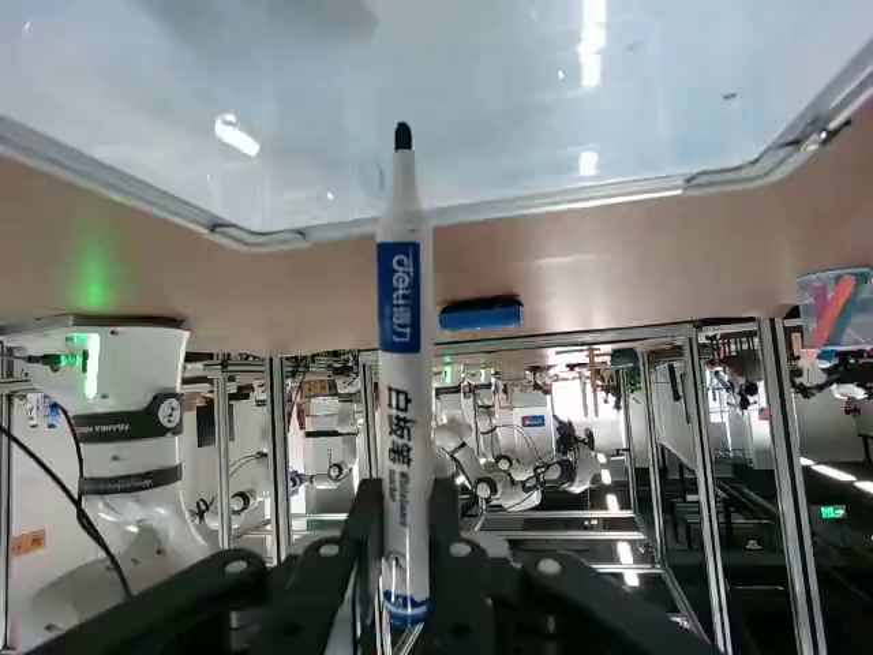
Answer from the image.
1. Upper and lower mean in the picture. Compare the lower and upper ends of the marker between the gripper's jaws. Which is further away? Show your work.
Ends: upper x=405, y=123; lower x=405, y=625
Axis, lower to upper (right, down, forward): x=0.01, y=-0.99, z=-0.12
Result: Lower
